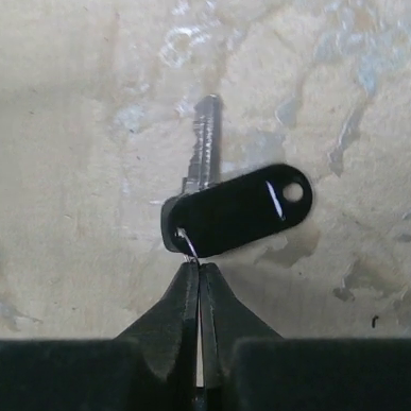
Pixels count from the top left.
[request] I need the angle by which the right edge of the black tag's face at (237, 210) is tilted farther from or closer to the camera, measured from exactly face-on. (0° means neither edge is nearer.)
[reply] Closer by 7°
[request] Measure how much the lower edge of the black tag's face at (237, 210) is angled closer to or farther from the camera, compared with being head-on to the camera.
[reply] Farther by 13°
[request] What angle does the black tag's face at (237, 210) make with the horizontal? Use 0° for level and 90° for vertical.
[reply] 5°
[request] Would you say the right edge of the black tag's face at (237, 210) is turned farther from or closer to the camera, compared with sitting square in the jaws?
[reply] Closer
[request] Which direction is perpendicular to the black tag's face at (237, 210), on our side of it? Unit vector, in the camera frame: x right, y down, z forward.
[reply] [-0.19, 0.21, -0.96]
